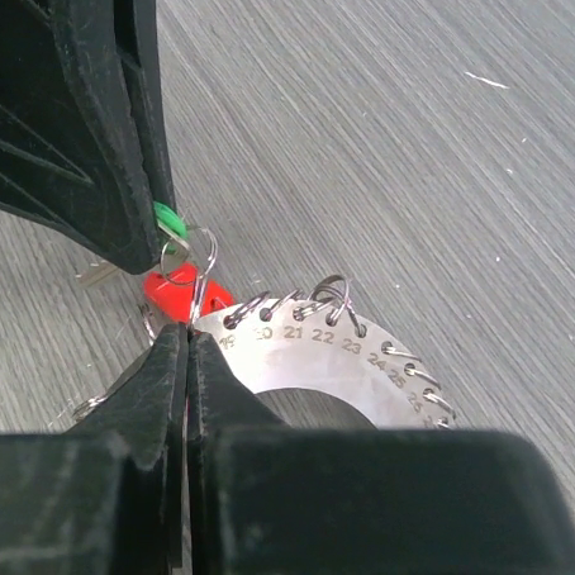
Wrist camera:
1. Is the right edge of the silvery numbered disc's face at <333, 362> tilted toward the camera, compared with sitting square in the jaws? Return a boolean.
False
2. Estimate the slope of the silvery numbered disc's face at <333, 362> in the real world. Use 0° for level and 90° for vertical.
27°.
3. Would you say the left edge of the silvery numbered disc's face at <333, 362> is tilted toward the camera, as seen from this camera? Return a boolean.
True
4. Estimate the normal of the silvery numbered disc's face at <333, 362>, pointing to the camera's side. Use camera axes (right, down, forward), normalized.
(0.39, 0.02, -0.92)
